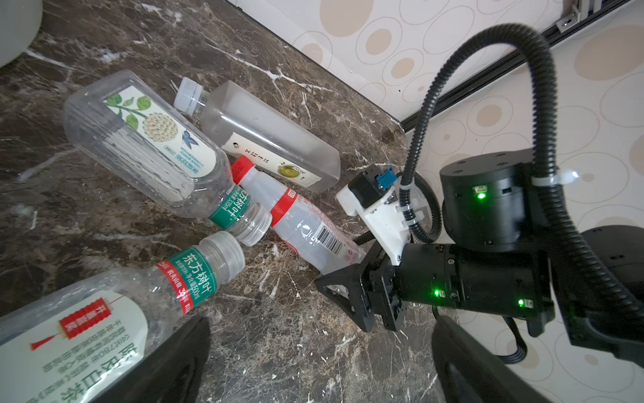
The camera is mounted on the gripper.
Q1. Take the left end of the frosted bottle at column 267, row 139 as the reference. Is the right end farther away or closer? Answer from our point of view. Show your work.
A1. Ends: right column 337, row 180; left column 179, row 87
Axis, left to right (right, down, forward): x=0.74, y=0.34, z=0.58
Result: Farther away.

